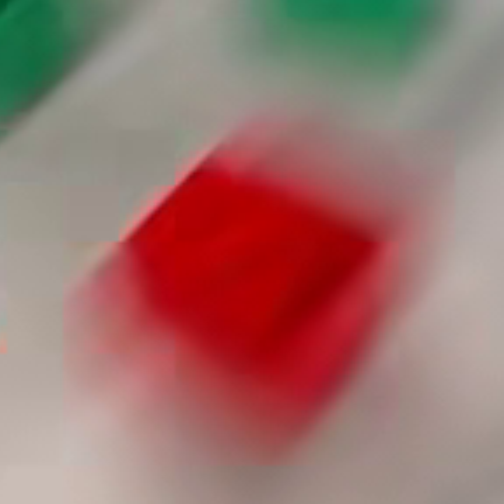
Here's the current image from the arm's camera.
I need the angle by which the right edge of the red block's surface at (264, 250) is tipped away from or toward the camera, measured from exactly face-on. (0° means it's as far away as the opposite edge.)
2° toward
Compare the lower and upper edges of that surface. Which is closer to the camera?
lower
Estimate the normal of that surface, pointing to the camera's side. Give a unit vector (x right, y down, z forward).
x=-0.03, y=-0.60, z=-0.80
